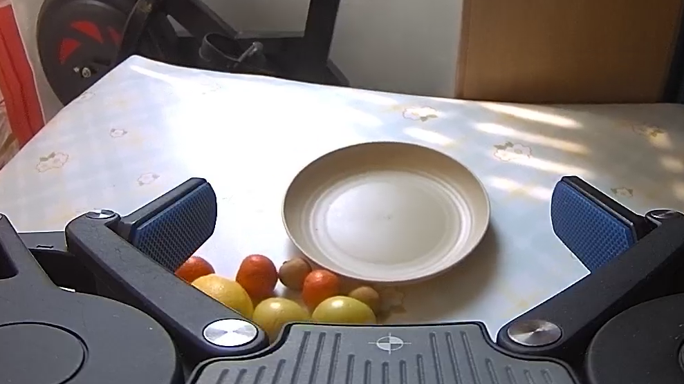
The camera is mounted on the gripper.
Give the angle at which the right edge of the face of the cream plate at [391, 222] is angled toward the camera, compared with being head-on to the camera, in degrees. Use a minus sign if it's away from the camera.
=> 0
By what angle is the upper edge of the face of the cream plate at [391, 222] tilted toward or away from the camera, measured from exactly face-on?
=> 44° away from the camera
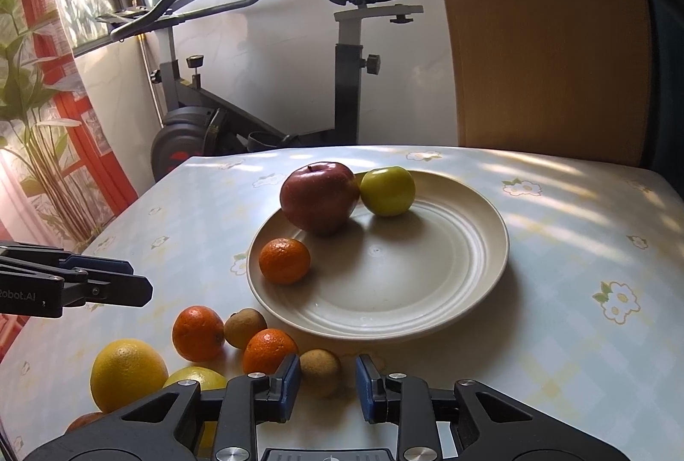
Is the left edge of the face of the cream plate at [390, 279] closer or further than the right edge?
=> further
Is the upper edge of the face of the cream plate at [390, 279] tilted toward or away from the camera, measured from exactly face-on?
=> away from the camera
